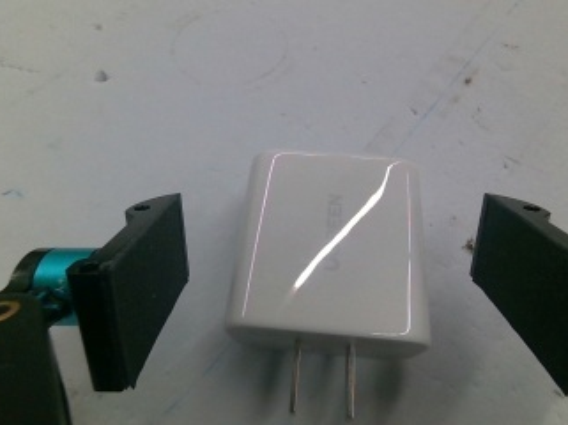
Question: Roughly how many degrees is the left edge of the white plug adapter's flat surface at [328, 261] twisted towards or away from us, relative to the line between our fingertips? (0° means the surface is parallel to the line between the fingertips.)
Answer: 0 deg

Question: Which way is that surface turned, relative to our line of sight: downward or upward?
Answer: up

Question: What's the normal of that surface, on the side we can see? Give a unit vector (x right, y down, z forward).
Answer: [-0.02, -0.48, -0.88]

